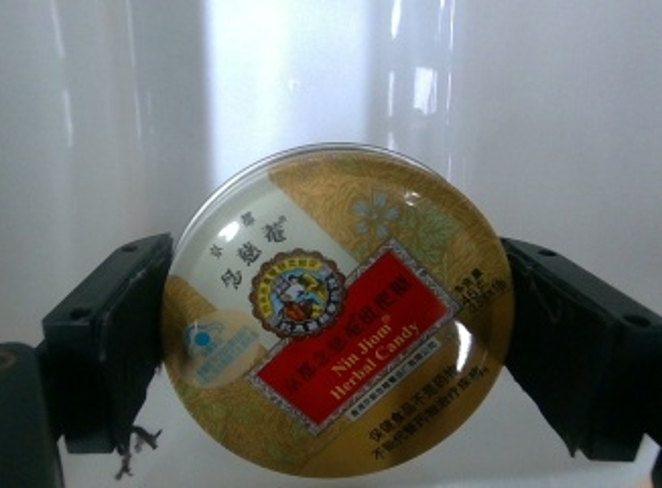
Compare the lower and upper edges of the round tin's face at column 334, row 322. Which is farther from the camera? Lower
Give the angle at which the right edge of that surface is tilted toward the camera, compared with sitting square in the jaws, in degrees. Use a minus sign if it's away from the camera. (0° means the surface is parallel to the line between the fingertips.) -1
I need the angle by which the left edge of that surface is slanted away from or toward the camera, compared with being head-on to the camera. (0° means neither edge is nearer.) Toward by 8 degrees
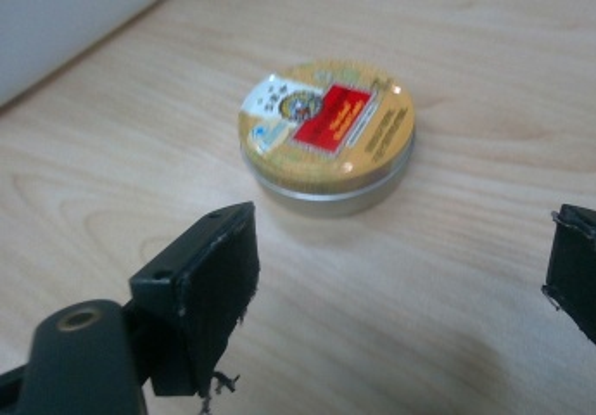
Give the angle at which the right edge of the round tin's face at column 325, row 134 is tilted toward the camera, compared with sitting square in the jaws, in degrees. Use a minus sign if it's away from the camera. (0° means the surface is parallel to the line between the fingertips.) 1
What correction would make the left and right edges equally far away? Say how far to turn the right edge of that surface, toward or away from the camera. Turn it away from the camera by 7 degrees
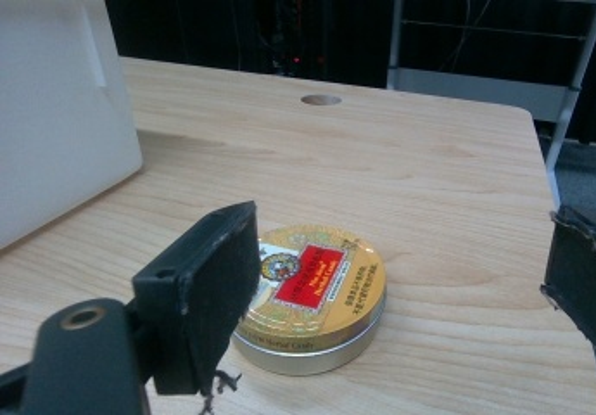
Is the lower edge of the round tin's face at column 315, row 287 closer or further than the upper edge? Closer
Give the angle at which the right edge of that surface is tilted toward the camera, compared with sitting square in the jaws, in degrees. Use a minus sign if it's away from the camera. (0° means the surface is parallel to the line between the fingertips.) -3
